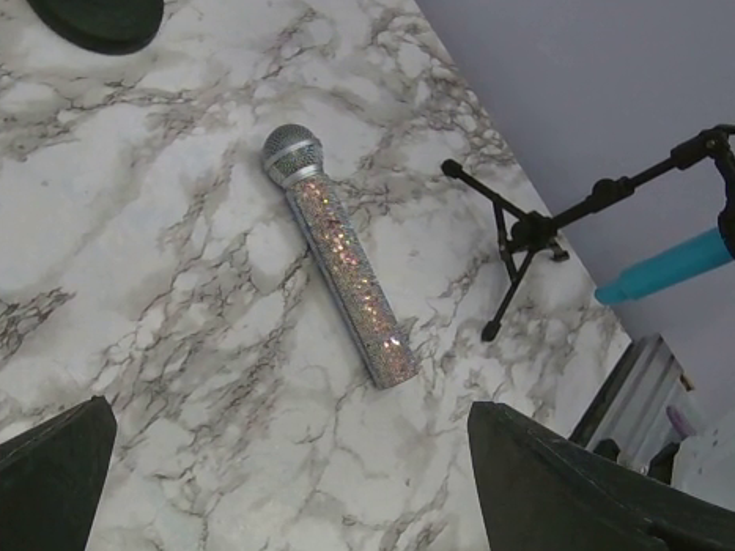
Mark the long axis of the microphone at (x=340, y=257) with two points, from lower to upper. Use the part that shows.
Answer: (x=400, y=382) and (x=278, y=126)
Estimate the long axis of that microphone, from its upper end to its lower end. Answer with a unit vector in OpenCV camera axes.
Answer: (0.43, 0.90, -0.02)
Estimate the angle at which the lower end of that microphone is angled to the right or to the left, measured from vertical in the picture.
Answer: 25° to the right
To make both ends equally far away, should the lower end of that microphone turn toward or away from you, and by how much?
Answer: Turn it 4° away from me
